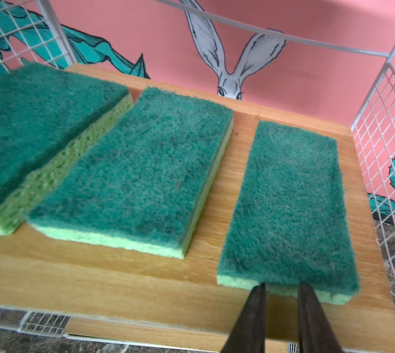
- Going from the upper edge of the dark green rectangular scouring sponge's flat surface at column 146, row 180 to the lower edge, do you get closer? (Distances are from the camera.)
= Yes.
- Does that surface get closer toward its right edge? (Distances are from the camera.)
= Yes.
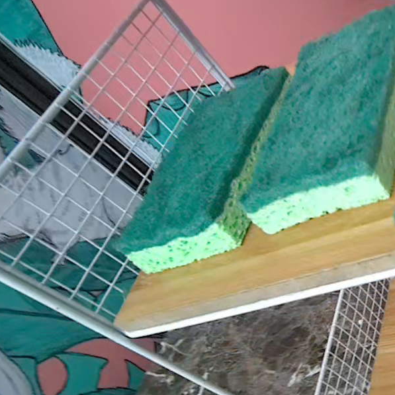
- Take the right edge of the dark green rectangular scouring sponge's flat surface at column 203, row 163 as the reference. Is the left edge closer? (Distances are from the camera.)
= No.
